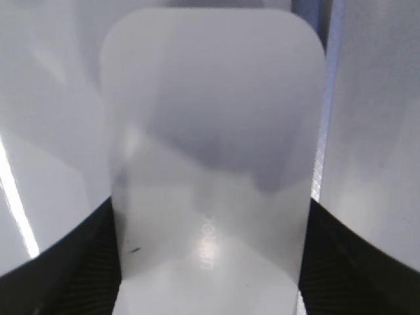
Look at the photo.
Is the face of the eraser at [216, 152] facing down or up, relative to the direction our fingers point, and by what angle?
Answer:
7° up
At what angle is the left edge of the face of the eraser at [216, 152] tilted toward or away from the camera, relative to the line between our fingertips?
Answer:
1° away
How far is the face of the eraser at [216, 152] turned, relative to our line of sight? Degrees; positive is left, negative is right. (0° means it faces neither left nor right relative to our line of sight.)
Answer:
-1
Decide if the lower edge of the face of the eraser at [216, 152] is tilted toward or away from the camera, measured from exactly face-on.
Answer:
Away
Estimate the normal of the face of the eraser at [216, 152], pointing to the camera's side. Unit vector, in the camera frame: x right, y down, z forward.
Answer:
(0.00, 0.34, -0.94)
